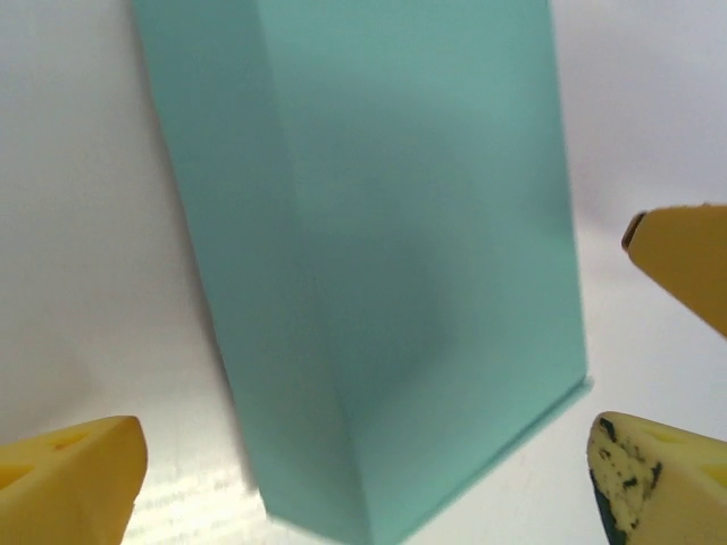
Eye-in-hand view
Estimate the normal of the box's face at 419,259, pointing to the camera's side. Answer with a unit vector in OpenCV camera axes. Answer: [0.60, 0.05, -0.80]
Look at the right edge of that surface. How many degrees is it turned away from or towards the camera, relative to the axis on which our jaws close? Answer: 38 degrees away
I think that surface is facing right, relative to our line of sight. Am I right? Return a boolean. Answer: True
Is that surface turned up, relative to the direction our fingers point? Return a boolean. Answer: True
